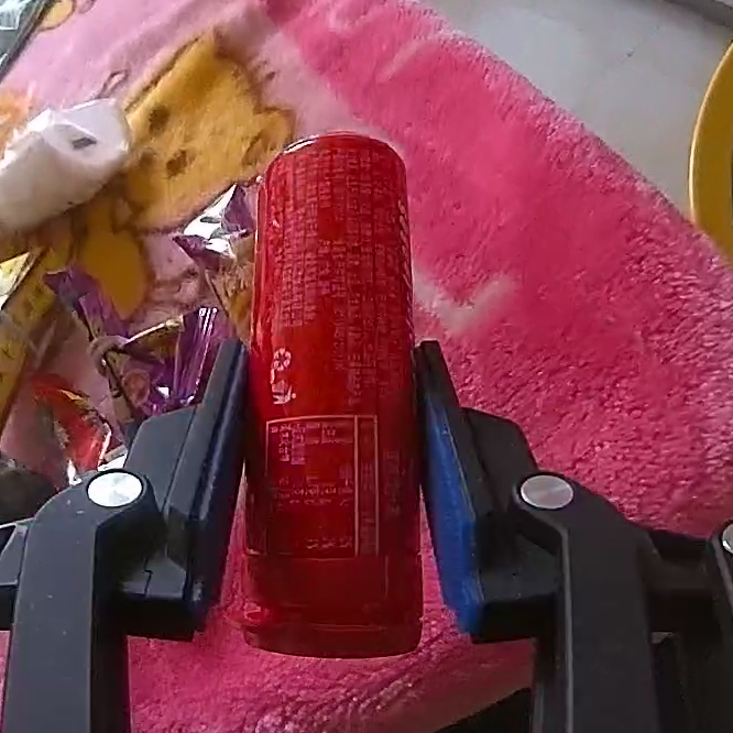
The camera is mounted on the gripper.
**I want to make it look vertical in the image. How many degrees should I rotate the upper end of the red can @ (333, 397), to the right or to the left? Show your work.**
Ends: upper (329, 133); lower (336, 657)
Result: Turn it 1 deg to the right

